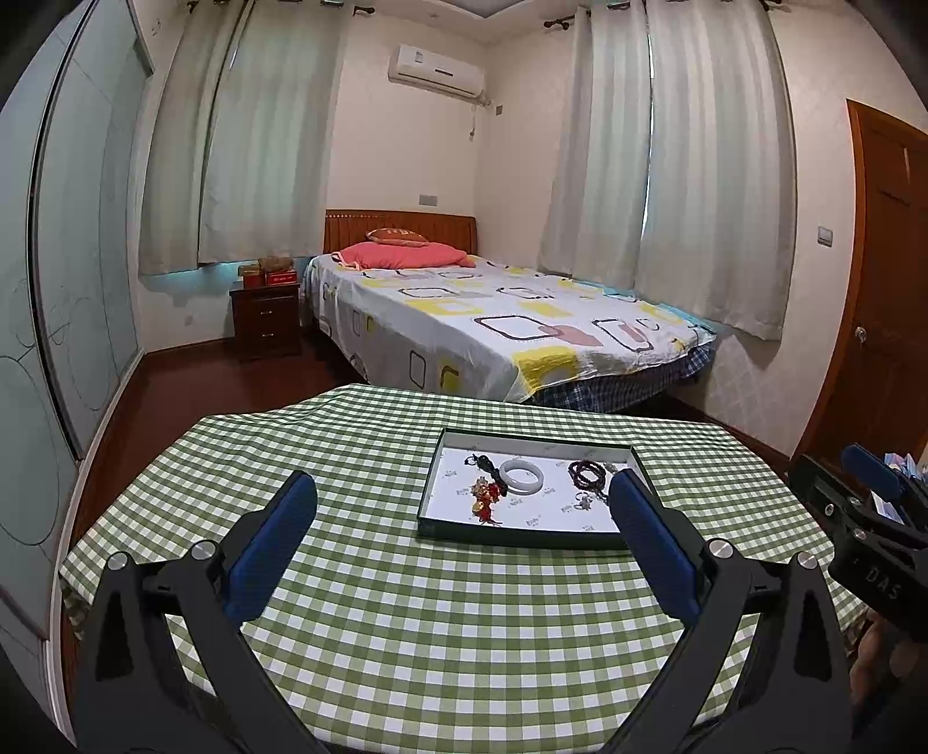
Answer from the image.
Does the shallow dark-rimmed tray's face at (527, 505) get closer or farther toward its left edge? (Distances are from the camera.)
closer
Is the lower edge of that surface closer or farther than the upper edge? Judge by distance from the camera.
closer
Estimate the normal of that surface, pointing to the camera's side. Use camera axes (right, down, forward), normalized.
[0.08, -0.91, -0.41]
